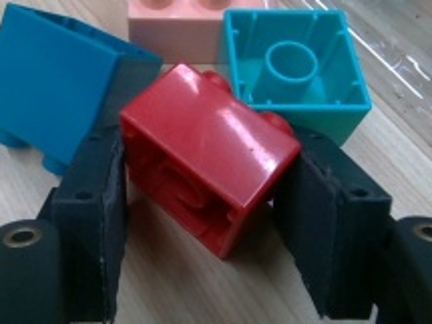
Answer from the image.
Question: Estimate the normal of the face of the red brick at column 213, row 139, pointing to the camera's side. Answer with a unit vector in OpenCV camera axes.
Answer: (0.11, -0.40, -0.91)

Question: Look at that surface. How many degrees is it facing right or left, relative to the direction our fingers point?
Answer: 0°

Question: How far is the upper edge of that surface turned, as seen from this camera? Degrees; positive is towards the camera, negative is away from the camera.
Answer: -27

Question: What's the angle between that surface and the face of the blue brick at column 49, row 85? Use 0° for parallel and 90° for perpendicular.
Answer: 38°

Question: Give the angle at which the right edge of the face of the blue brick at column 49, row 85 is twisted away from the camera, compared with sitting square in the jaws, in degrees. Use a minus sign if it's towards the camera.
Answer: -18

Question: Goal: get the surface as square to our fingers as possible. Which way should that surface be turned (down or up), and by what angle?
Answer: turn it 11° down

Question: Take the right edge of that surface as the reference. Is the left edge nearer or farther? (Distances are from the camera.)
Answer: farther

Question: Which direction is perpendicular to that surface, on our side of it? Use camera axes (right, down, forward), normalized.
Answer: (-0.19, 0.18, -0.97)

